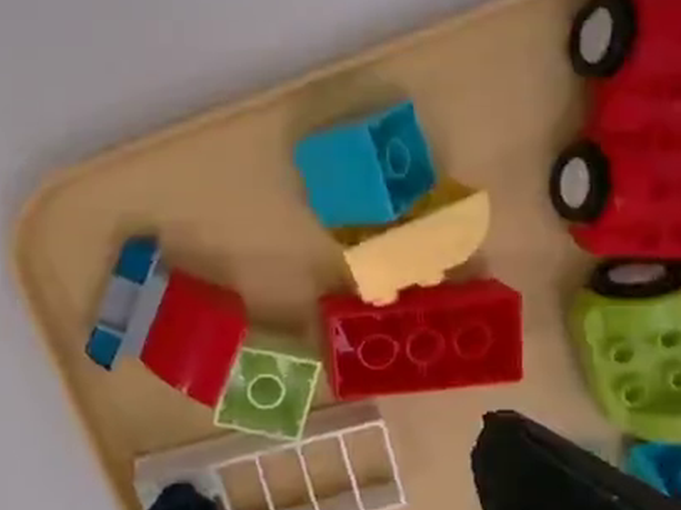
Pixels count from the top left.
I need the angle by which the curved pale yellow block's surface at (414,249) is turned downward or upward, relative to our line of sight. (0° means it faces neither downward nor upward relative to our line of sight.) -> downward by 16 degrees
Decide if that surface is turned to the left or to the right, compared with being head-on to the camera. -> to the right
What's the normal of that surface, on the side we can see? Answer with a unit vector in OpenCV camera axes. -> x=0.23, y=0.27, z=-0.93
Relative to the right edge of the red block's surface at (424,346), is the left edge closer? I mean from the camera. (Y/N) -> Y
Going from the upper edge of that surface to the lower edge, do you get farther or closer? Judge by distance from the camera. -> farther
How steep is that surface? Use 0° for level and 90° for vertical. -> 1 degree
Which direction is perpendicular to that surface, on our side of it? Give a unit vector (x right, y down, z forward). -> x=0.22, y=0.24, z=-0.95
